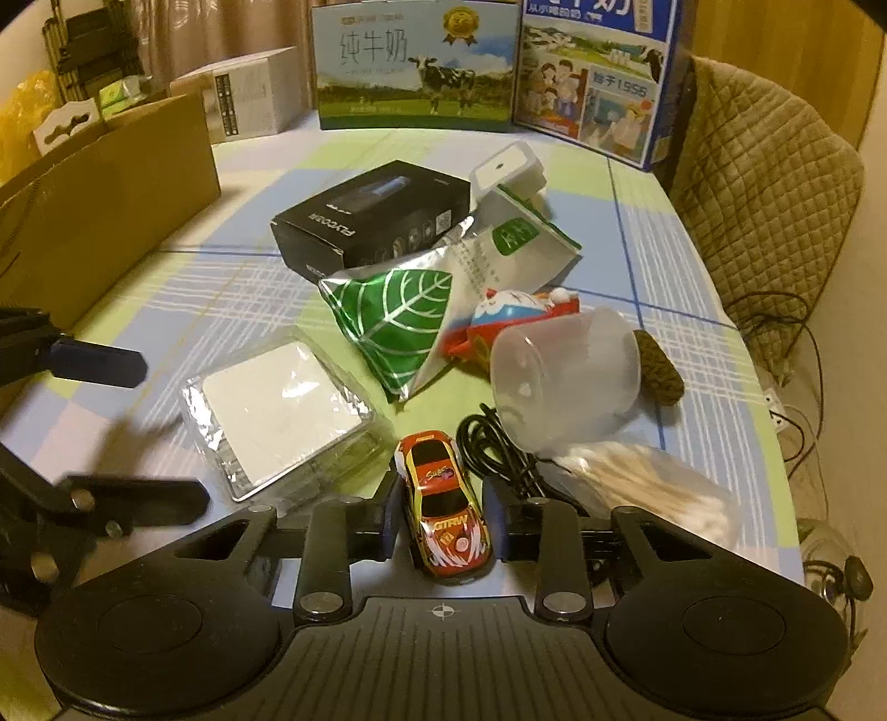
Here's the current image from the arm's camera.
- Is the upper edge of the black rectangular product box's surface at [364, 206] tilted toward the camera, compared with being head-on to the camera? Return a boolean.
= false
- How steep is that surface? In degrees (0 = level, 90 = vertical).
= 2°
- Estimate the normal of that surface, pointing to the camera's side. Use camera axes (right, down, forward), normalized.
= [0.04, -0.65, -0.76]
